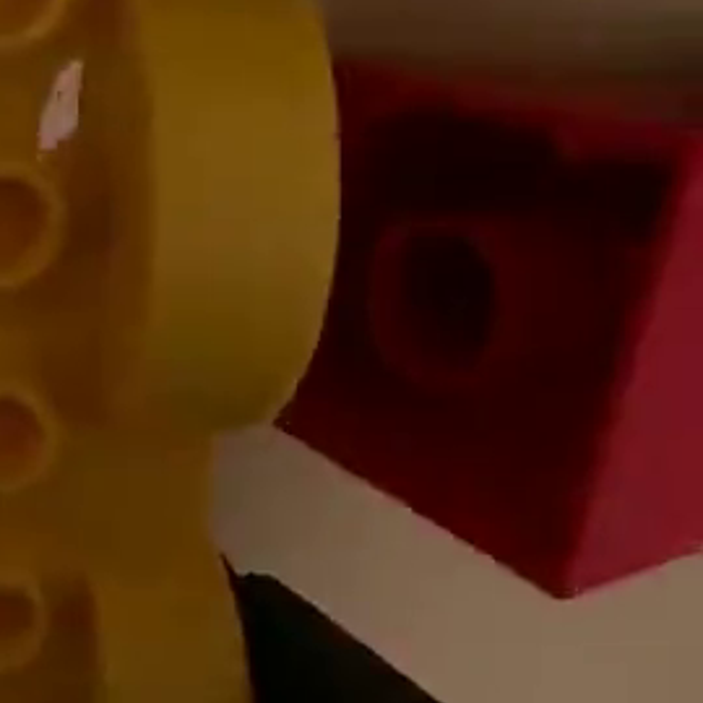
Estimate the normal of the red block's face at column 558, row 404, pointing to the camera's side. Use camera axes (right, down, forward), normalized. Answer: (-0.64, 0.08, -0.77)
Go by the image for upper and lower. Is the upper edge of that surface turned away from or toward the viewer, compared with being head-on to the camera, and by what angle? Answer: 7 deg toward
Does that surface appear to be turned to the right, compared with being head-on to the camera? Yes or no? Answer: No
